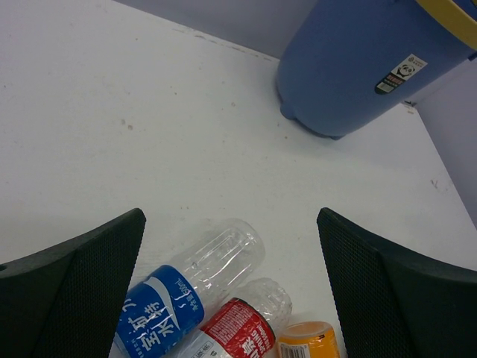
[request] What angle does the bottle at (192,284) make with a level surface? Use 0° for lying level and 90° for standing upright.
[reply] 7 deg
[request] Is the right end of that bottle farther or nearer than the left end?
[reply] Farther
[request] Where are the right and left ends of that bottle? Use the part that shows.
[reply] (254,230) and (118,349)
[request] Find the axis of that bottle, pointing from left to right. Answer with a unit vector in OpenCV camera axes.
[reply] [0.60, -0.37, 0.71]
